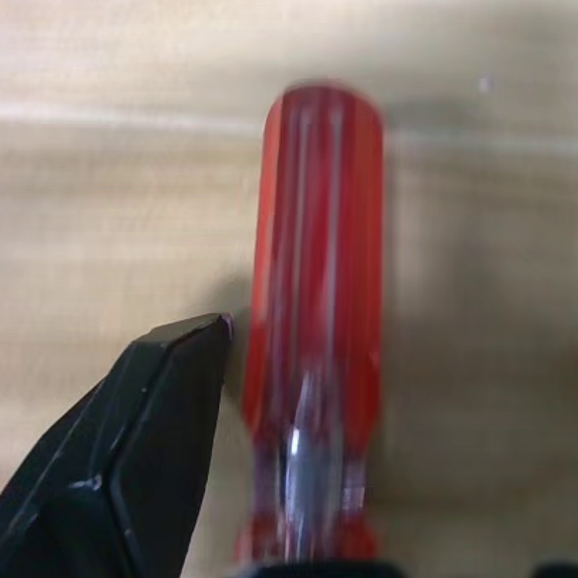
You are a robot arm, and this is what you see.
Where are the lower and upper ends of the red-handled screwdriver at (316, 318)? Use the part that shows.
(305, 563) and (327, 83)
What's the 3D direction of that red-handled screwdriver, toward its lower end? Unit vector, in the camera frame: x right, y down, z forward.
[-0.06, 0.96, -0.27]
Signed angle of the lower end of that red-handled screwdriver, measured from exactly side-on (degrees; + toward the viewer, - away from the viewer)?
15
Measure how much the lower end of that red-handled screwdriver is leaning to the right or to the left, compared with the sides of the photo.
3 deg left
